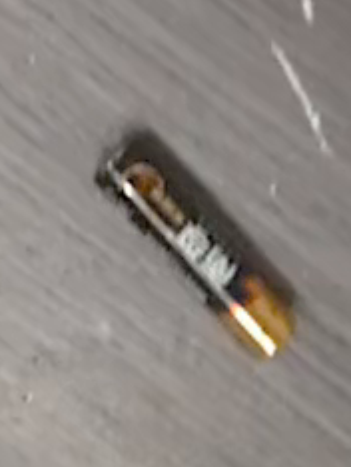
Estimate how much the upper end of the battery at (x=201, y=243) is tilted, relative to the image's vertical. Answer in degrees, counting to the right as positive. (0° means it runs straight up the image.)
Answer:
-40
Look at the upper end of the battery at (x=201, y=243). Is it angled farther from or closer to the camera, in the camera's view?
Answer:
Closer to the camera.
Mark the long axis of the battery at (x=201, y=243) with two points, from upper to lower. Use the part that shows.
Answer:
(x=116, y=142) and (x=286, y=346)
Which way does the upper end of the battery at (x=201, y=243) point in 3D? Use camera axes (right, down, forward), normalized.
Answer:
x=-0.65, y=-0.73, z=-0.19
